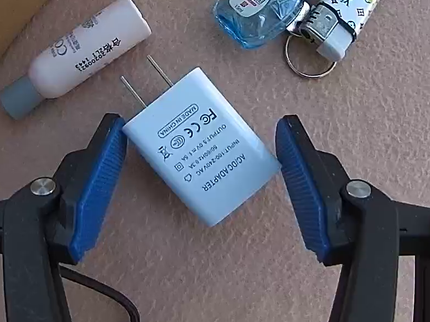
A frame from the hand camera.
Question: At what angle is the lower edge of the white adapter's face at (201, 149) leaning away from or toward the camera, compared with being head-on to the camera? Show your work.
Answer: Normal (right, down, forward): [0.08, 0.14, -0.99]
Result: 6° away from the camera.

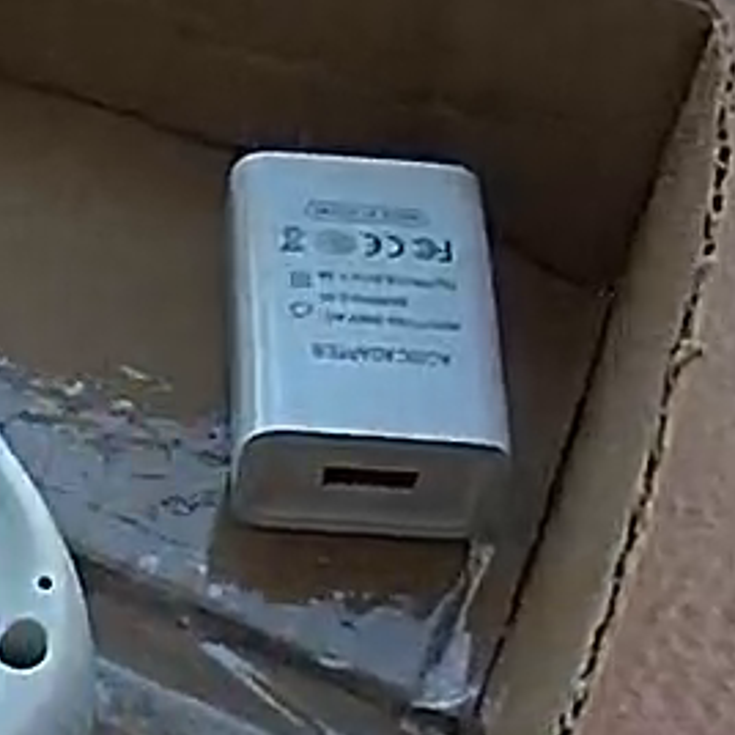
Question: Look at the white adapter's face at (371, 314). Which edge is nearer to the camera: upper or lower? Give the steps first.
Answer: Normal (right, down, forward): [0.14, -0.57, -0.81]
Result: The lower edge.

